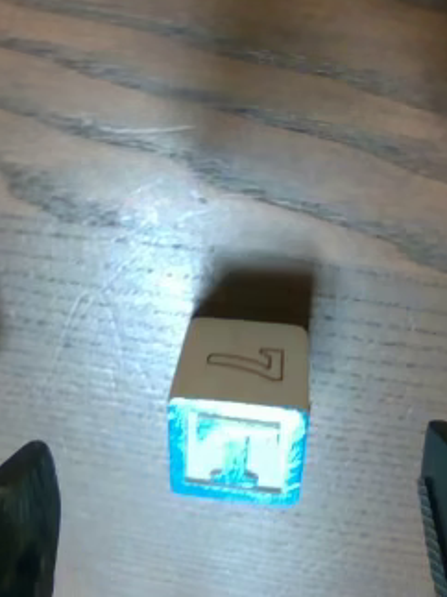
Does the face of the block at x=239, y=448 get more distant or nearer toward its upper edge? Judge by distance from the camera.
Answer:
Nearer.
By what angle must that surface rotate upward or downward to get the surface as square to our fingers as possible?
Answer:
Turn it up by 1 deg.
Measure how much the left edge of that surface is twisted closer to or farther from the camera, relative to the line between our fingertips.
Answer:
Farther by 5 deg.
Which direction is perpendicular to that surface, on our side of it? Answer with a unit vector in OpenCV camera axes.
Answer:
(-0.10, 0.48, -0.87)
